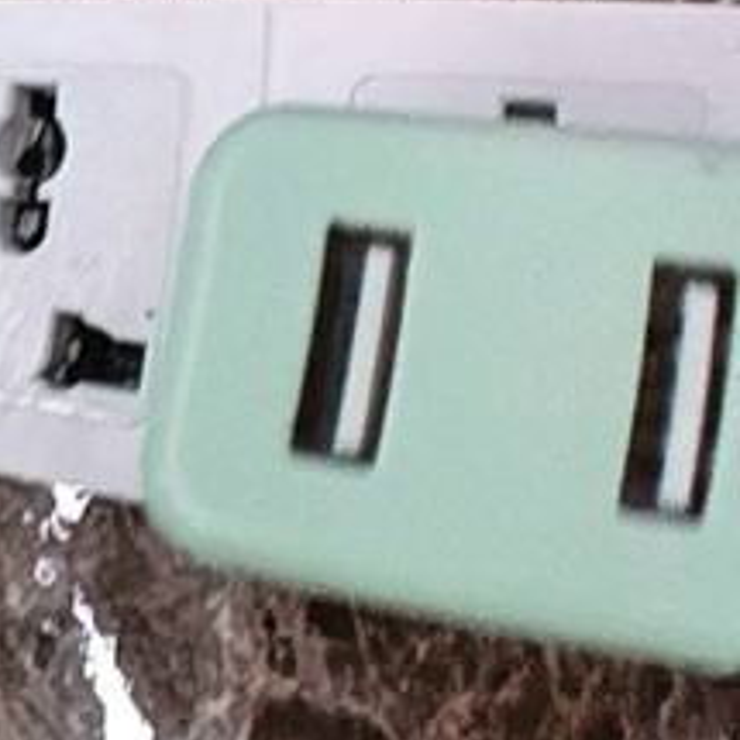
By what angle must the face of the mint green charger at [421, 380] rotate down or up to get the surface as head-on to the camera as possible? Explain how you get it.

Normal (right, down, forward): x=-0.11, y=-0.03, z=-0.99
Result: turn it down by 1°

